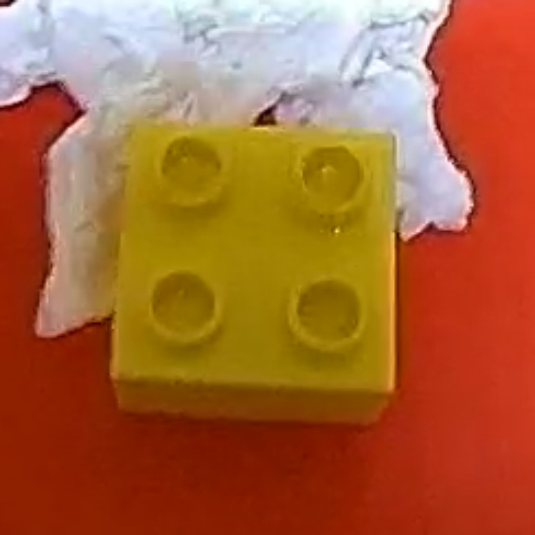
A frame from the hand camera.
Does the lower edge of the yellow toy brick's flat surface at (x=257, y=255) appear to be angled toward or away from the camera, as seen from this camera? toward
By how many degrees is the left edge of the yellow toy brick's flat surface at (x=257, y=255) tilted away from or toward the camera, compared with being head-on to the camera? toward by 2 deg
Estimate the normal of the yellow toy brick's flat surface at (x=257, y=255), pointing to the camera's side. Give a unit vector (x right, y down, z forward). (0.04, -0.27, -0.96)
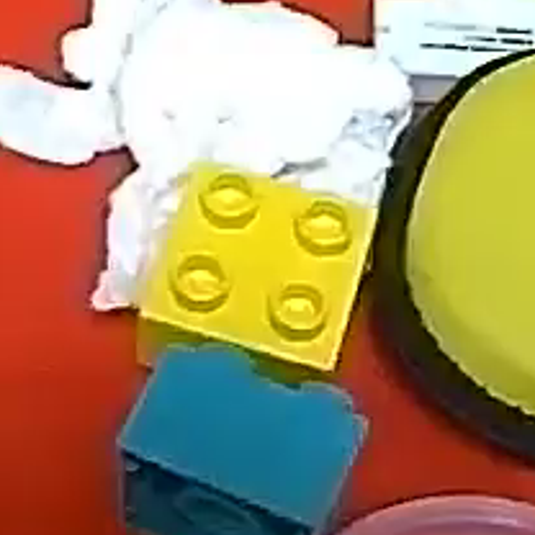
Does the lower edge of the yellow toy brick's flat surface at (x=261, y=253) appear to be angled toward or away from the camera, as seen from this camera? toward
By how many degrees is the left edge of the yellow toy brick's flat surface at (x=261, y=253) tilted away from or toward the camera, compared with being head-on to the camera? toward by 5 deg
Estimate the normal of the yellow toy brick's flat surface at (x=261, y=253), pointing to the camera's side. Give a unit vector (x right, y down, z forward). (0.07, -0.45, -0.89)
